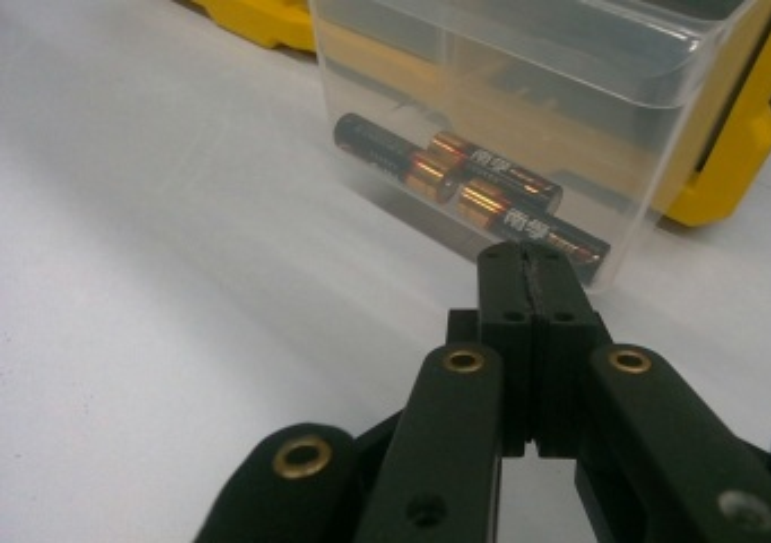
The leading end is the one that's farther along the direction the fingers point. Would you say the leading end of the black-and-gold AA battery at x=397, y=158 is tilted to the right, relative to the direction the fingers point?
no
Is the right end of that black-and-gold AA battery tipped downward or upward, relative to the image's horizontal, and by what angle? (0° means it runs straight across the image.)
30° downward
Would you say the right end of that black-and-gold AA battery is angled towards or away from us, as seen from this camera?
towards us
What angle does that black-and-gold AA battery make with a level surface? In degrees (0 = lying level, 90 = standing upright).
1°
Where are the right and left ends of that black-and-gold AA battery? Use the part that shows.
x=454, y=191 and x=336, y=124
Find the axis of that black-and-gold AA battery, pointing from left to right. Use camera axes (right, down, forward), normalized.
[0.72, 0.50, -0.48]
